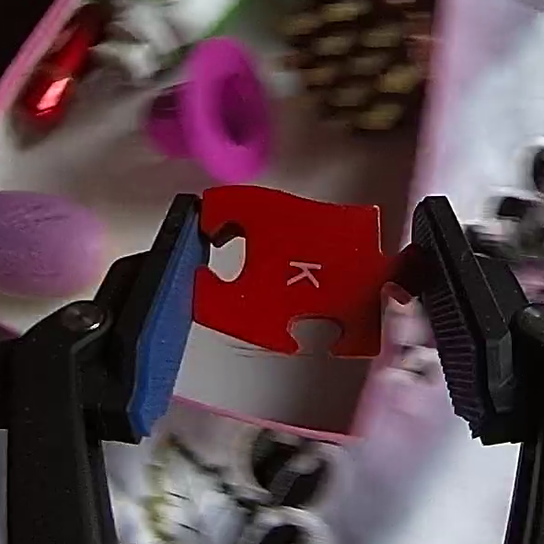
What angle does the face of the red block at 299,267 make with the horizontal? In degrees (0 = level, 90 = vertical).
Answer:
17°
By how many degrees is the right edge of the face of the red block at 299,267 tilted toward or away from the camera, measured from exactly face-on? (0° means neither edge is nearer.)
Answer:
toward the camera by 1°
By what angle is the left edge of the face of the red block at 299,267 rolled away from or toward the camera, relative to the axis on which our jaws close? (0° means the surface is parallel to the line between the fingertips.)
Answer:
0°
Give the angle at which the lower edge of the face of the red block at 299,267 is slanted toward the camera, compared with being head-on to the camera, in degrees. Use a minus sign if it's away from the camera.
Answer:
3
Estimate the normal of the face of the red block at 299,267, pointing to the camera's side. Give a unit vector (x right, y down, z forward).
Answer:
[-0.06, -0.05, -1.00]
